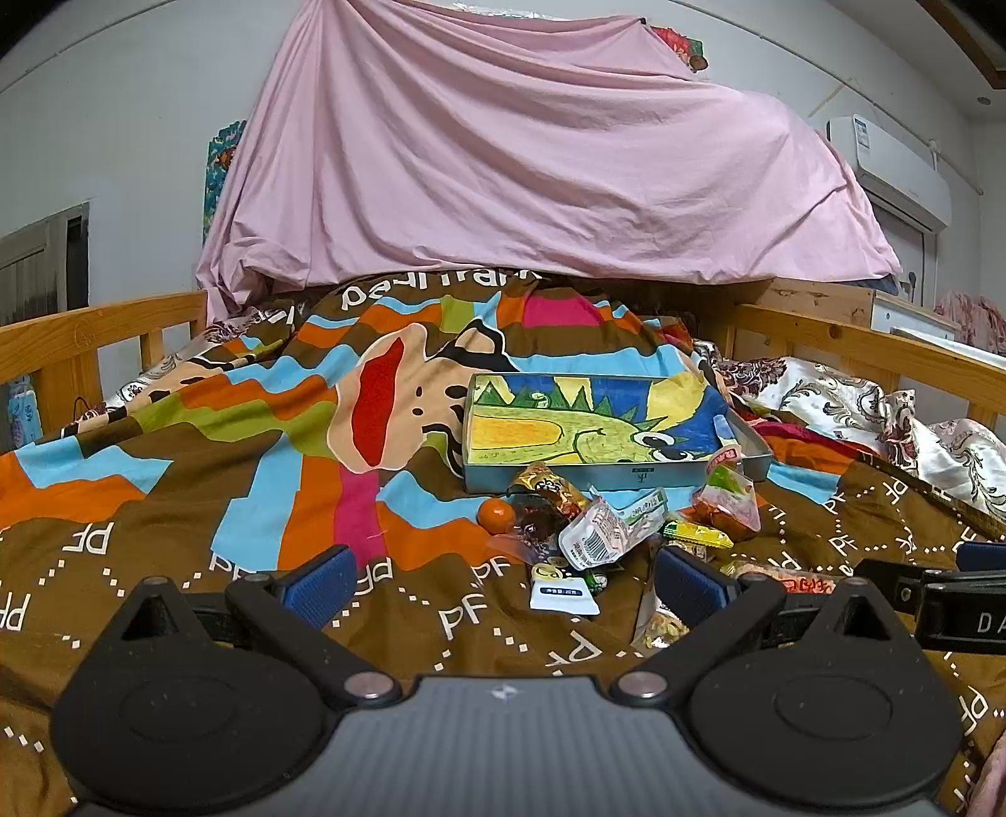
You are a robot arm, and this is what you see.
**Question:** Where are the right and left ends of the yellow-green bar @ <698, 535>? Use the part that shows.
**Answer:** <734, 543> and <663, 527>

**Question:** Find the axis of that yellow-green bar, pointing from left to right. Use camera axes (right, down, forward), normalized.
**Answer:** [0.96, 0.22, -0.18]

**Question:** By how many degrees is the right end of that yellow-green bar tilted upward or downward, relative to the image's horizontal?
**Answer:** 12° downward.

